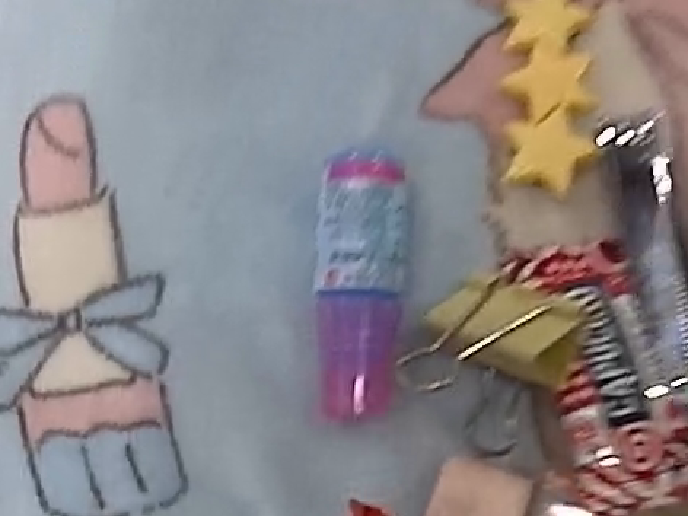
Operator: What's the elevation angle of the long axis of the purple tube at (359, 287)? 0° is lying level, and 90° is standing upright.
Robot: 6 degrees
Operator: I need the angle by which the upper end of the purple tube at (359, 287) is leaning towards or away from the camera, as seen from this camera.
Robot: 5 degrees away
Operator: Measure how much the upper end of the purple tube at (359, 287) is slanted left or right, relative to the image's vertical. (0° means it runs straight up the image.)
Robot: 4 degrees right
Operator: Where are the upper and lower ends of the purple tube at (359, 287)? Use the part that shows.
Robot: (370, 152) and (350, 422)
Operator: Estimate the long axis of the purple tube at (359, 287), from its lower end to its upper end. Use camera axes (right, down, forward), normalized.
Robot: [0.07, -0.99, 0.11]
